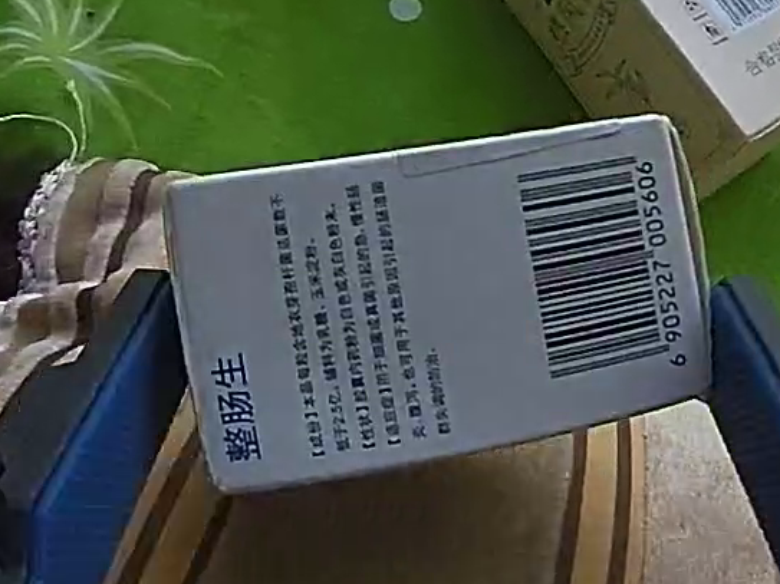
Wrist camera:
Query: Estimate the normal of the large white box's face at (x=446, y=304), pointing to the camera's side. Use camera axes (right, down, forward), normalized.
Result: [0.09, -0.01, -1.00]
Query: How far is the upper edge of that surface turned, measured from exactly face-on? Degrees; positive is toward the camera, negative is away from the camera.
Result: 0
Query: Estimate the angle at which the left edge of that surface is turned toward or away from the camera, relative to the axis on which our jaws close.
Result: Toward by 8°.
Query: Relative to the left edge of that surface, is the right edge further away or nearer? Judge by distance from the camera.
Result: Further away.
